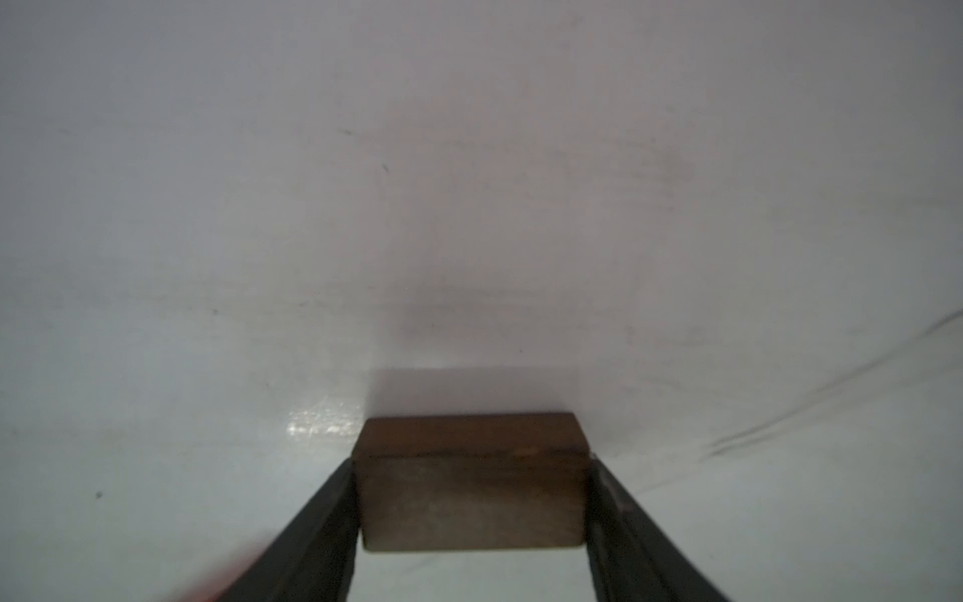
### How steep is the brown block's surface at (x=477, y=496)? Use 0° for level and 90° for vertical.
5 degrees

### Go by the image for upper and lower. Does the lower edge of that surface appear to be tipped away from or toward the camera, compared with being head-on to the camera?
away

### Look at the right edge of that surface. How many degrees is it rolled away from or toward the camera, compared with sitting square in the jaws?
1 degree toward

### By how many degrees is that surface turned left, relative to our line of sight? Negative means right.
-1

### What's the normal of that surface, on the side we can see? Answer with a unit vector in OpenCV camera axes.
[0.02, 0.25, -0.97]

